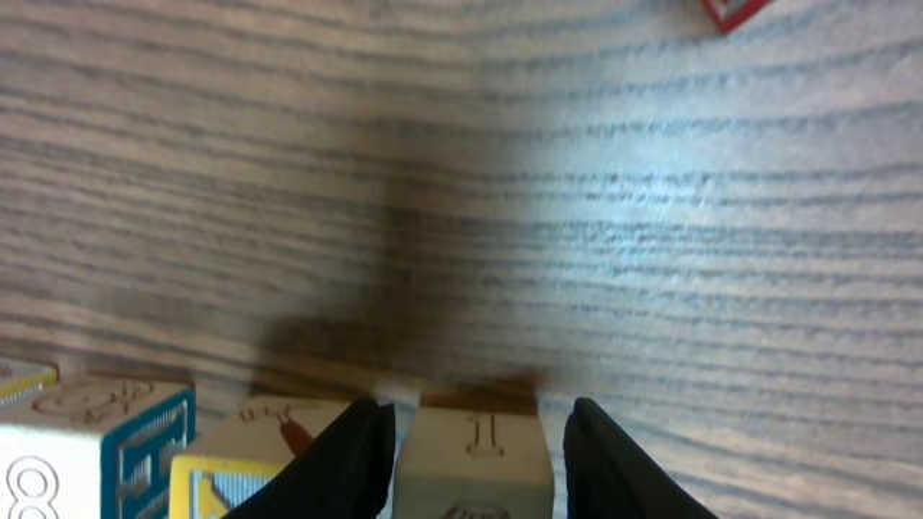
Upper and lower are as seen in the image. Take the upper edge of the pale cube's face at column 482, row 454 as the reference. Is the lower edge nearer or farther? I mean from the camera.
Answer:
nearer
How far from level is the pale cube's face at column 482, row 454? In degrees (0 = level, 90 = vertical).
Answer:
87 degrees
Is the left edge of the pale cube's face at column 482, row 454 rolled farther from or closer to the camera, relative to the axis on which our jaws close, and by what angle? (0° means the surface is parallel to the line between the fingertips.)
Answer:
4 degrees closer
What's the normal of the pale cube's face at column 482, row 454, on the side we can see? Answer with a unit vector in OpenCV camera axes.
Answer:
(0.07, -0.99, -0.14)
